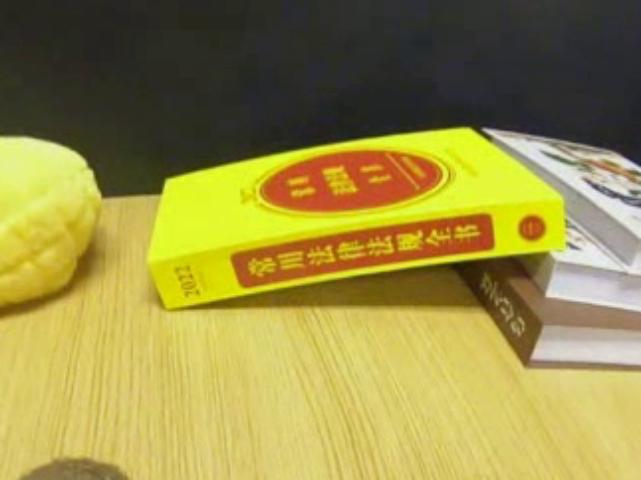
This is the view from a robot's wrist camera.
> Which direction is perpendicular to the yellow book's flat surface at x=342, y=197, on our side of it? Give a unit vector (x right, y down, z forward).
x=-0.19, y=-0.87, z=-0.46
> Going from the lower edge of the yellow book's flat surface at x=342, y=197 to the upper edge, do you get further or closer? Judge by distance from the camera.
Further.
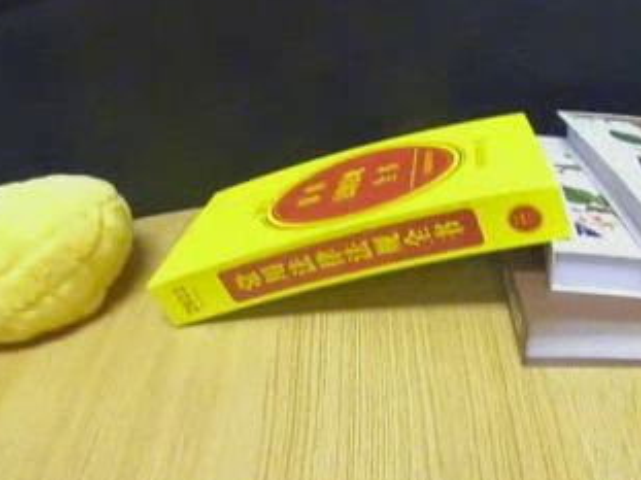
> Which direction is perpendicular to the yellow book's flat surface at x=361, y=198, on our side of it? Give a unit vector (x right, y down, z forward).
x=-0.40, y=-0.83, z=-0.39
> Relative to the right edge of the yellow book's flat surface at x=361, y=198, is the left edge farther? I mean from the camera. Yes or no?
Yes.
